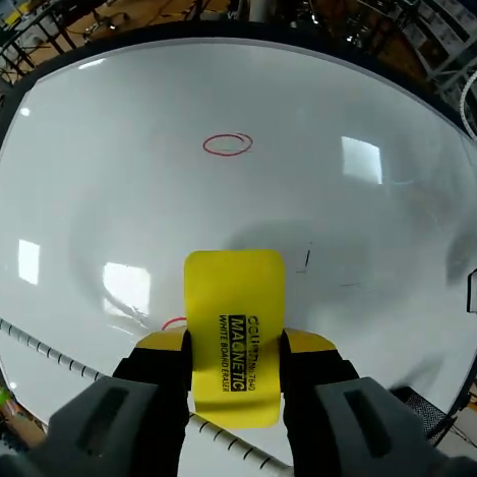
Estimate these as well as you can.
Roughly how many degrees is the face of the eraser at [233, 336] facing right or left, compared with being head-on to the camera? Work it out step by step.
Normal (right, down, forward): [0.02, -0.15, -0.99]
Result: 0°
